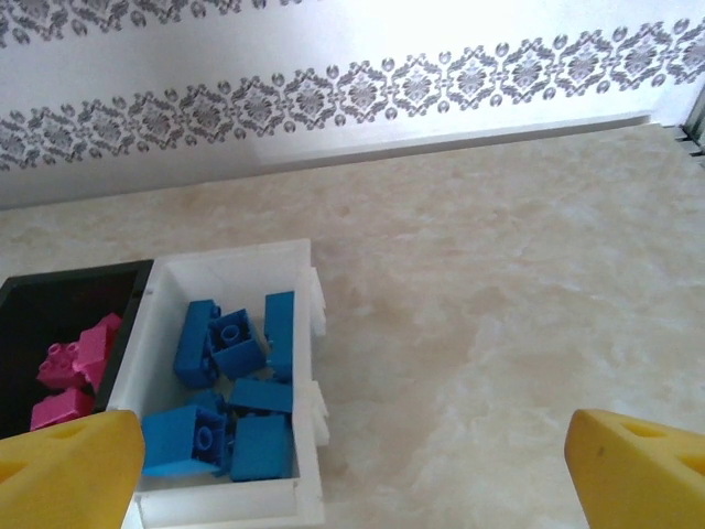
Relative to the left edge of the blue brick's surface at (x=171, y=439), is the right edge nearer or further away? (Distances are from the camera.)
Nearer.
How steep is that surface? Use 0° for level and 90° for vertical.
13 deg.
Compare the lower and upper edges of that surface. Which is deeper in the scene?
Upper.
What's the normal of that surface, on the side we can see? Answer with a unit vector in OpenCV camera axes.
[-0.30, -0.53, -0.79]
